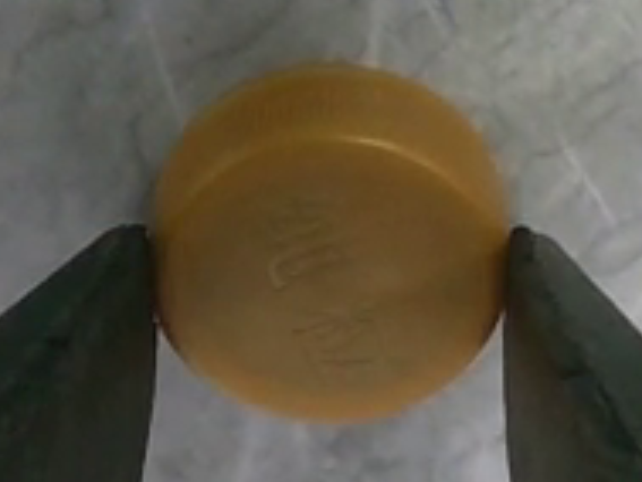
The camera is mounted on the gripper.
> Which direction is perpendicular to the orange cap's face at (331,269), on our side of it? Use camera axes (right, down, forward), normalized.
[-0.01, 0.57, -0.82]
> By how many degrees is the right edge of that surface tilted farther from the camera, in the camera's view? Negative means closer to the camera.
-1
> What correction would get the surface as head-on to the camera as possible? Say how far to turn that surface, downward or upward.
Turn it up by 36°.
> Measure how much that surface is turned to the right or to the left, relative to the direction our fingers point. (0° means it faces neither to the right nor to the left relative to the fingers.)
Right by 2°.
